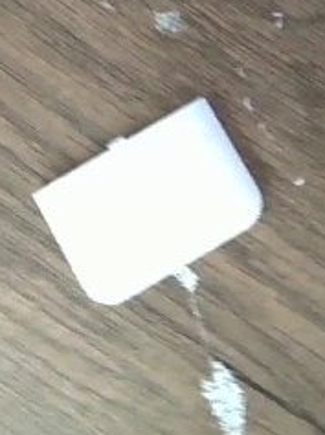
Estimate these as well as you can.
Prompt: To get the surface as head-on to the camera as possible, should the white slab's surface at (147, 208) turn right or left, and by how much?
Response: Turn it 2 degrees right

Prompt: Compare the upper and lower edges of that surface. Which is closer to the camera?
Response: Upper

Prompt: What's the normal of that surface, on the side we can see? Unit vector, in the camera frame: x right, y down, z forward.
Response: x=-0.01, y=0.17, z=-0.99

